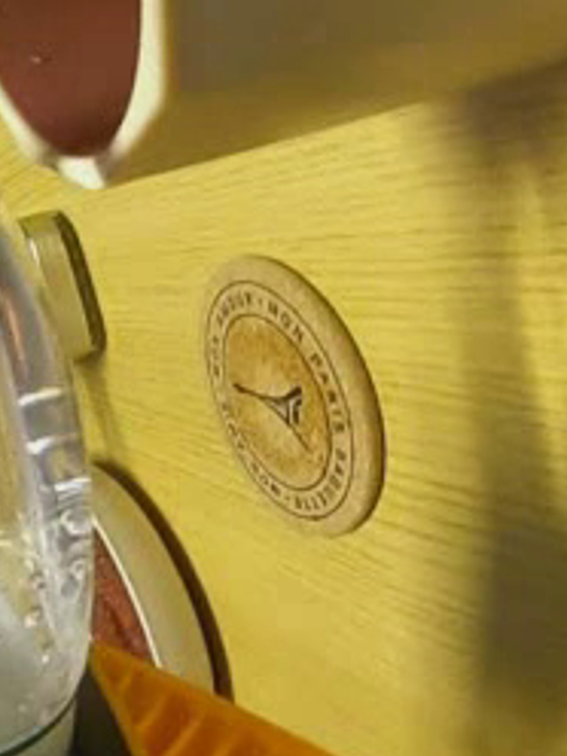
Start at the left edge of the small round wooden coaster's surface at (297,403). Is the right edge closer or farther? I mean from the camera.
closer
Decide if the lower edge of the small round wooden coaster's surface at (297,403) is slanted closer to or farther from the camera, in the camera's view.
farther
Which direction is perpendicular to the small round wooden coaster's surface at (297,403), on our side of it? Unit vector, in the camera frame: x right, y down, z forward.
x=-0.84, y=0.33, z=-0.43
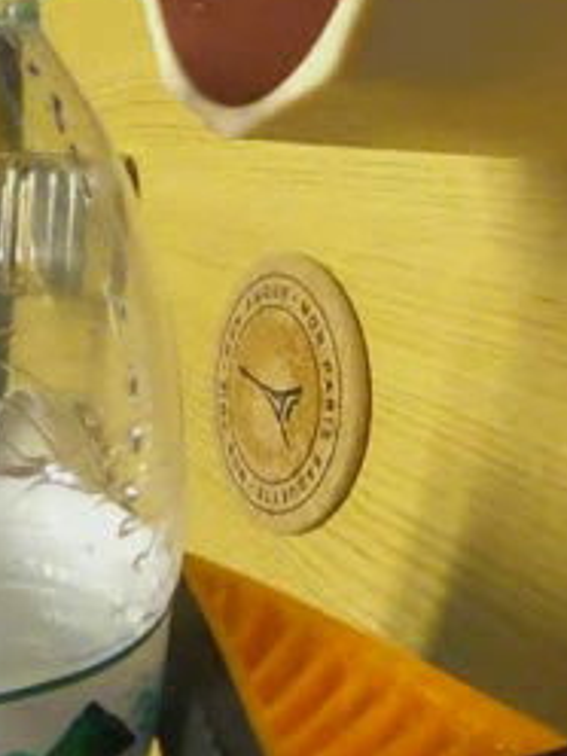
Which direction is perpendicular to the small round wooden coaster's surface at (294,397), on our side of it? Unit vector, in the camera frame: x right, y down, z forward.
x=-0.86, y=0.05, z=-0.51
